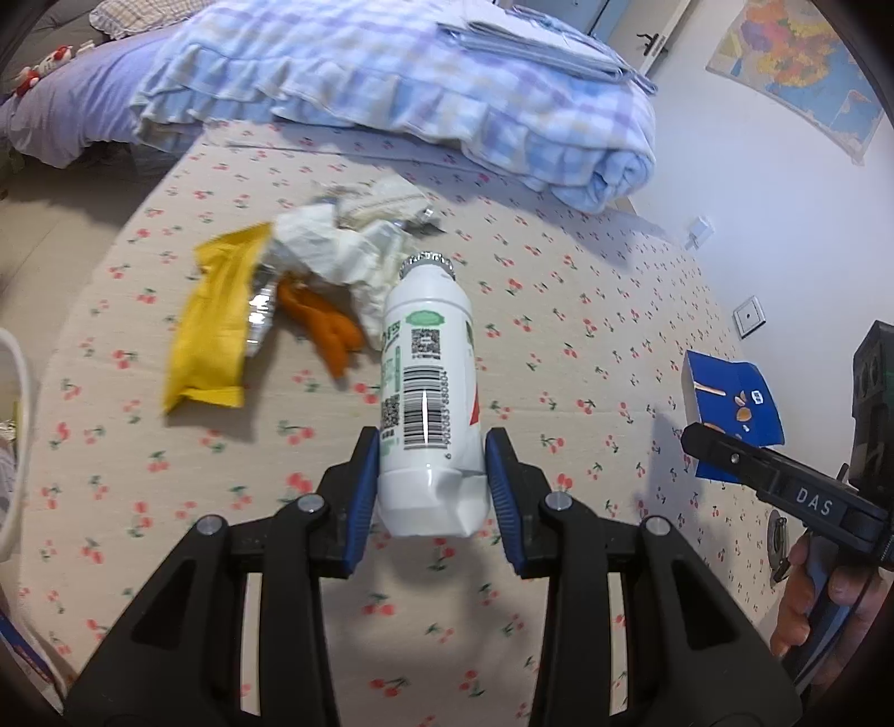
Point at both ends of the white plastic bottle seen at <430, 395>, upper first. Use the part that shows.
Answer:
<424, 251> and <436, 539>
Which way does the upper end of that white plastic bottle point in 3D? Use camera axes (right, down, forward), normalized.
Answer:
x=-0.06, y=-0.90, z=0.44
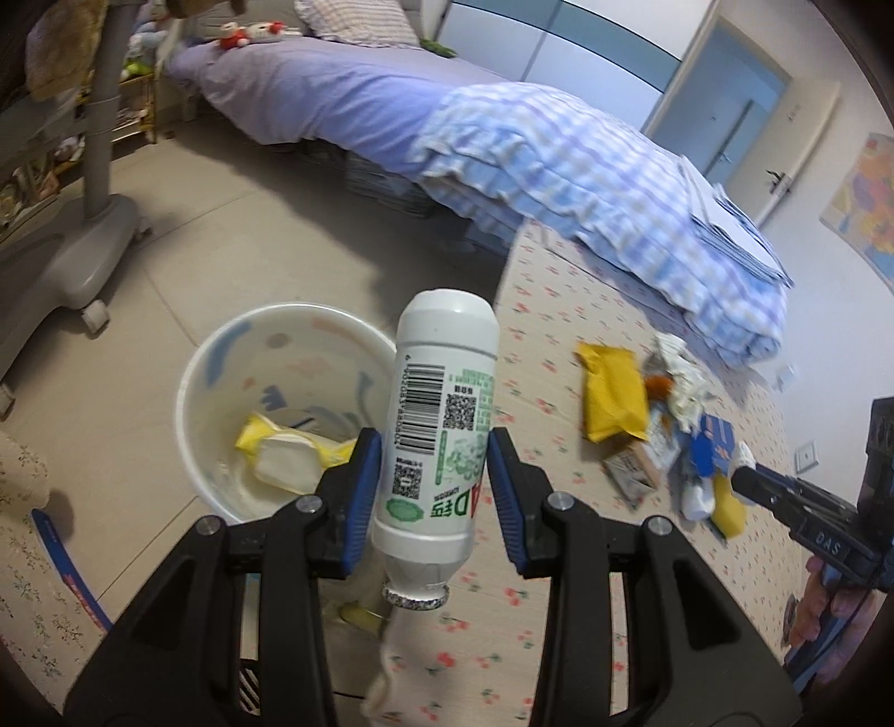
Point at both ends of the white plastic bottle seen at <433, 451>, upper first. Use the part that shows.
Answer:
<456, 289> and <408, 609>
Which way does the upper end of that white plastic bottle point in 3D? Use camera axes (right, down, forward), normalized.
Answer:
x=0.14, y=-0.98, z=0.17
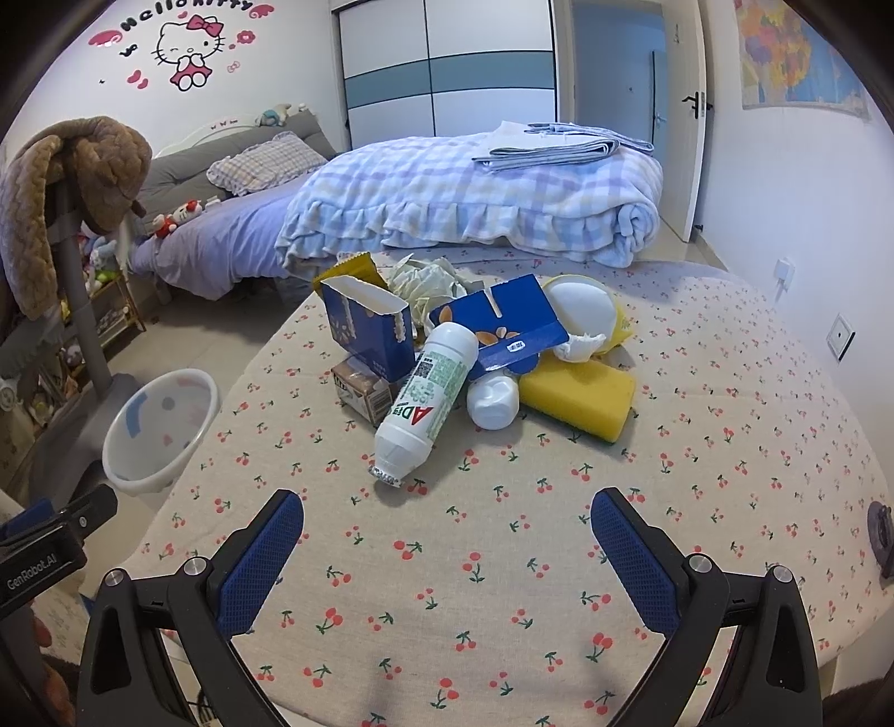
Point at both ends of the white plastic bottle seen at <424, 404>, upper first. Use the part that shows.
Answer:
<464, 326> and <384, 482>
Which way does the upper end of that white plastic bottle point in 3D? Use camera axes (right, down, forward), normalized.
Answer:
x=0.44, y=-0.85, z=0.29
